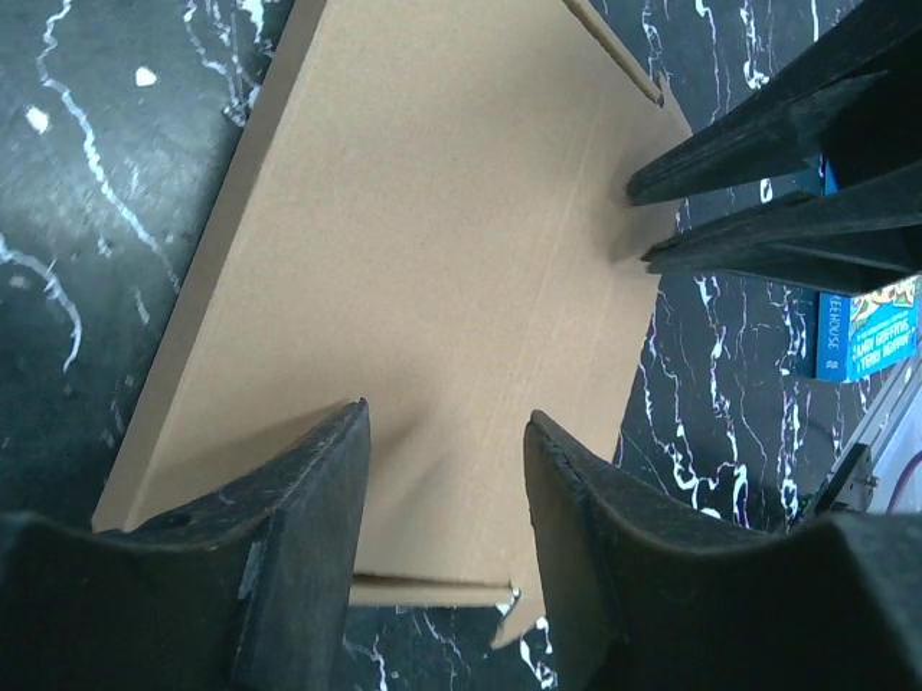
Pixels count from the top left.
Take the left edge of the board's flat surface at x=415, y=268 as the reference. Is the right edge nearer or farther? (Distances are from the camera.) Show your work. Normal (right, down, forward): x=0.63, y=0.09, z=-0.77
Result: farther
